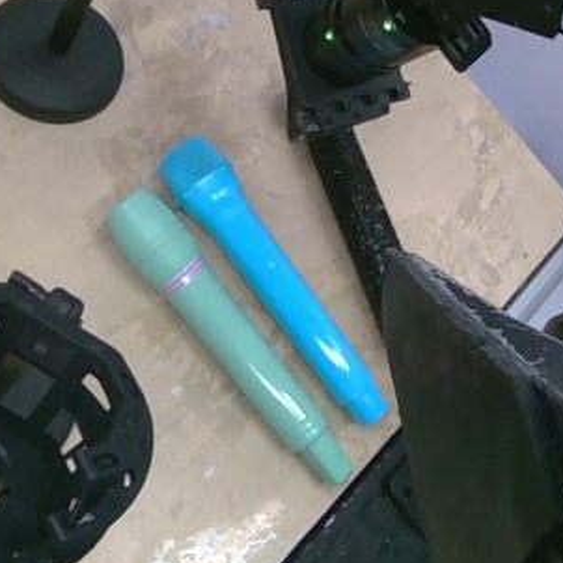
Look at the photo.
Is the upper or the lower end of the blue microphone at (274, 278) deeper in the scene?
Lower.
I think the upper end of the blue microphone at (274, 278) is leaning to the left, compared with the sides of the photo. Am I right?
Yes.
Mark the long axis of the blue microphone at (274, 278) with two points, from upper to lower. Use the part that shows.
(177, 145) and (378, 420)
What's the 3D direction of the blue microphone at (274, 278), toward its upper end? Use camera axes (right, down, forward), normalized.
(-0.59, -0.80, -0.14)
